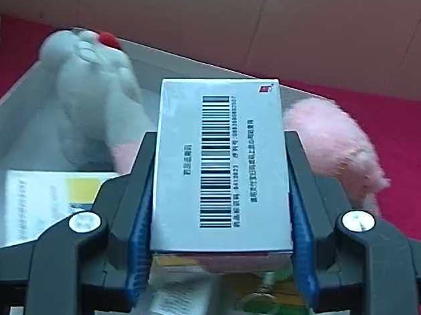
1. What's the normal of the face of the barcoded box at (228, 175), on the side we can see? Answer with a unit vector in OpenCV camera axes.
x=-0.01, y=-0.40, z=-0.92
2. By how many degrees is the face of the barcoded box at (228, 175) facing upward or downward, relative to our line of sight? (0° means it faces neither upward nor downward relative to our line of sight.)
21 degrees up.
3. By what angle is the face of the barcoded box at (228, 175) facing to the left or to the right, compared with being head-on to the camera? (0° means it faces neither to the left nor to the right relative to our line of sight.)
2 degrees right.
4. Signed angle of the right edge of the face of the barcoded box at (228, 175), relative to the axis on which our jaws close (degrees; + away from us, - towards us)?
0
